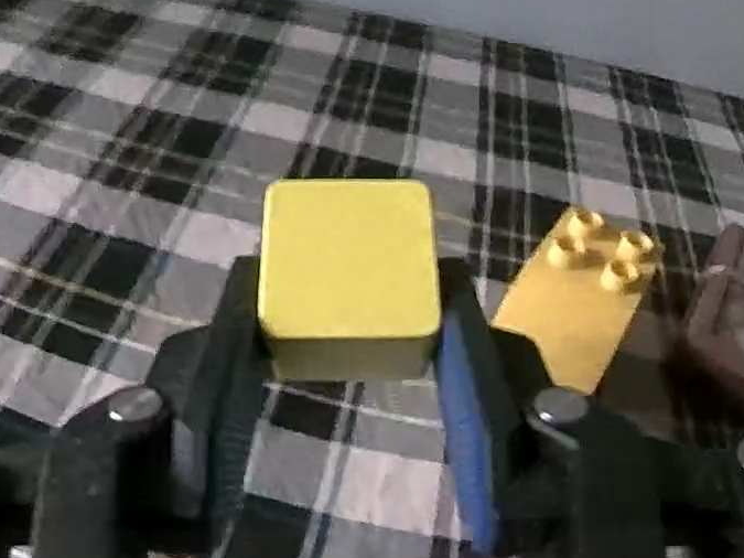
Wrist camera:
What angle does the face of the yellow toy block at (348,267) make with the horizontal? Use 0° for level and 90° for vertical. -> 19°
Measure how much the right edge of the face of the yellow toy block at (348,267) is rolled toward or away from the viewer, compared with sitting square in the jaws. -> Toward by 1°
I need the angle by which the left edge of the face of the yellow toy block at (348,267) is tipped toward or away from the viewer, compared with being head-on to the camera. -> 0°
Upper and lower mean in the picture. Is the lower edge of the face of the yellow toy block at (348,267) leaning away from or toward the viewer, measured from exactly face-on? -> Toward
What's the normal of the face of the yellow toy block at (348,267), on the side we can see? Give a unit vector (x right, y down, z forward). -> [0.03, -0.39, -0.92]
